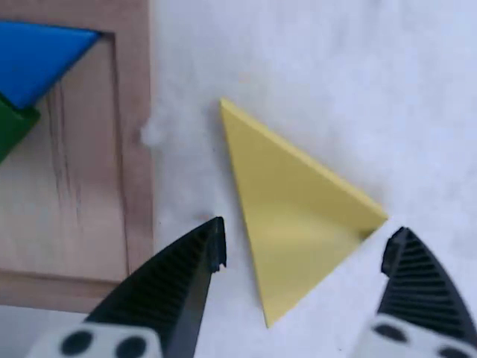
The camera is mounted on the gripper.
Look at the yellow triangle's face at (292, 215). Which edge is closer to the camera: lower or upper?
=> the upper edge
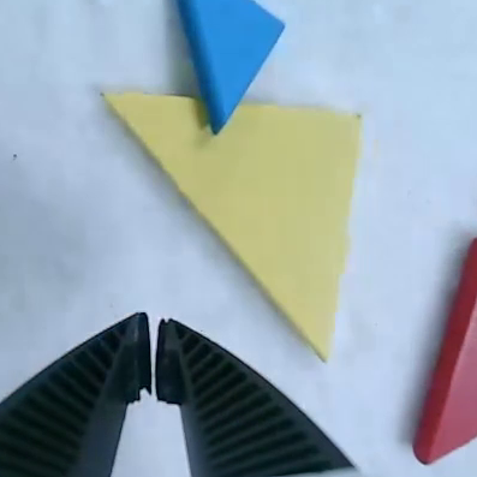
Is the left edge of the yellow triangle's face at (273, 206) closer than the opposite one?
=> yes
